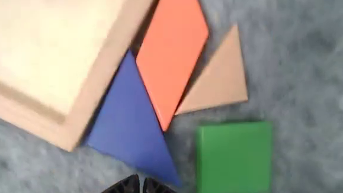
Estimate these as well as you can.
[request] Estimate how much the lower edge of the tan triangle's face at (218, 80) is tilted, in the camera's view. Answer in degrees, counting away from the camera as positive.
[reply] -3
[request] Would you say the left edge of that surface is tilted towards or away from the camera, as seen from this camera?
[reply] Towards
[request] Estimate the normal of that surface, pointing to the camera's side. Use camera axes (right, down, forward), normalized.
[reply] x=0.07, y=0.00, z=-1.00
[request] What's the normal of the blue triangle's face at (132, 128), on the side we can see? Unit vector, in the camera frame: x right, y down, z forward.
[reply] x=0.08, y=-0.01, z=-1.00
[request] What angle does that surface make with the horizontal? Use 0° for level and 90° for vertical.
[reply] 1 degree
